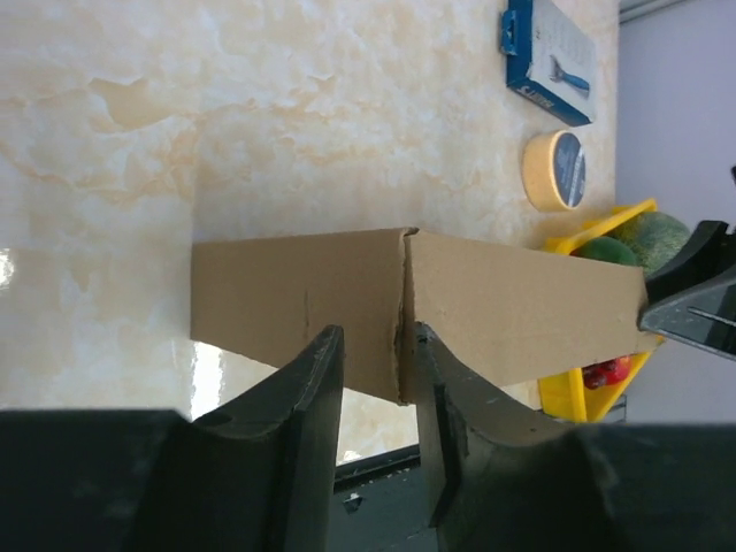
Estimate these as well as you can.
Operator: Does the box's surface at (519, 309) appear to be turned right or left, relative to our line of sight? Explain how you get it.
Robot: Normal (right, down, forward): (0.68, -0.06, -0.73)
Result: right
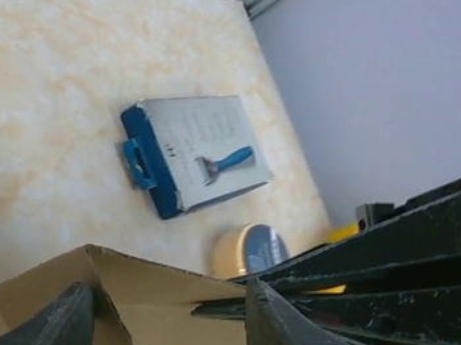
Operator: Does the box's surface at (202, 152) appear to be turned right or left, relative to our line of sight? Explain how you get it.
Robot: Normal (right, down, forward): (0.77, -0.36, -0.53)
Result: right
